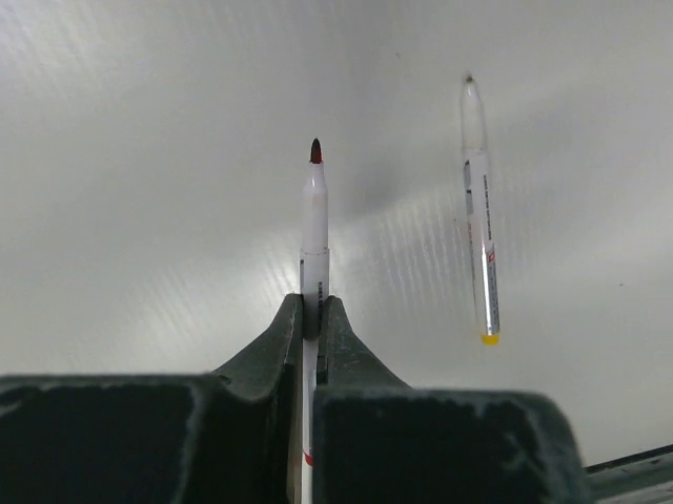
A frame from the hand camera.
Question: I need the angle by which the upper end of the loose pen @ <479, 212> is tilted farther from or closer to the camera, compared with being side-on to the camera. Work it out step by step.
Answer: Ends: upper <469, 74>; lower <487, 344>
Axis, lower to upper (right, down, forward): (-0.19, -0.92, -0.35)
Result: 20 degrees closer

